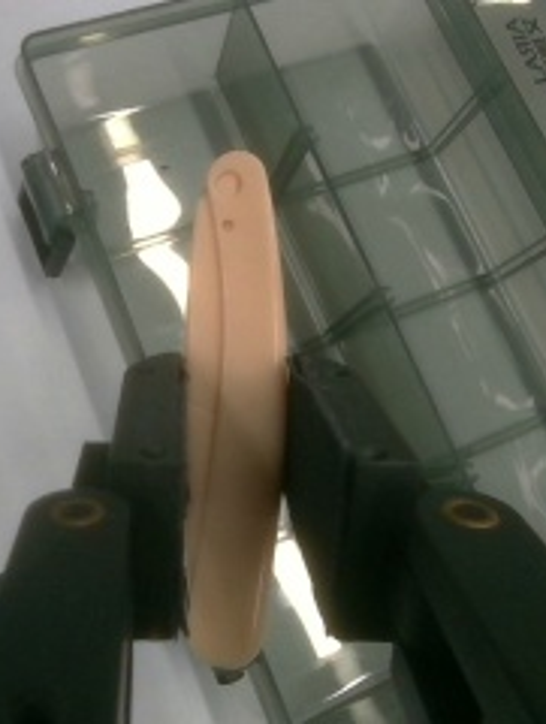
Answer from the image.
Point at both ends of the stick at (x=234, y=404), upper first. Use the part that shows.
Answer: (x=237, y=152) and (x=229, y=669)
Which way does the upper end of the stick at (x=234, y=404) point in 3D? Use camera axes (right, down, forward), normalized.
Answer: x=0.02, y=-1.00, z=-0.06
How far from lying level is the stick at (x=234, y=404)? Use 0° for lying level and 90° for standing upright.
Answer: 16°
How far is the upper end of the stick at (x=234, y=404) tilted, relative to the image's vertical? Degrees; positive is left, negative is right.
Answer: -1
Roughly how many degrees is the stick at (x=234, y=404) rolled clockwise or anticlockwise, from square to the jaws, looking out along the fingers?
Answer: 0°
